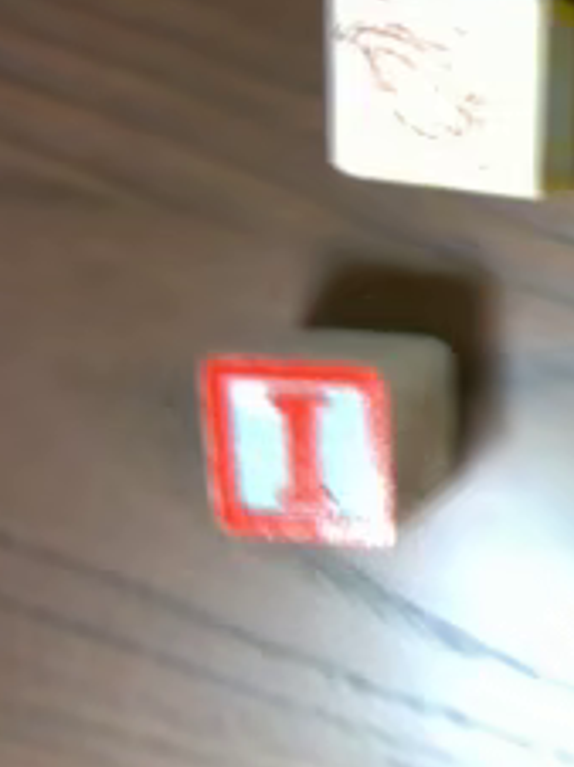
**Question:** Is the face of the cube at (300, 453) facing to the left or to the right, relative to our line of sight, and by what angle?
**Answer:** 24° left

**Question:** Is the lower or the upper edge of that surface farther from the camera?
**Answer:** lower

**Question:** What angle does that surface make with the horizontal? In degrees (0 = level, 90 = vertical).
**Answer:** 3°

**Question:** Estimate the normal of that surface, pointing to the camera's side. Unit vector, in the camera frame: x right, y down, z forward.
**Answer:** (-0.40, 0.21, -0.89)

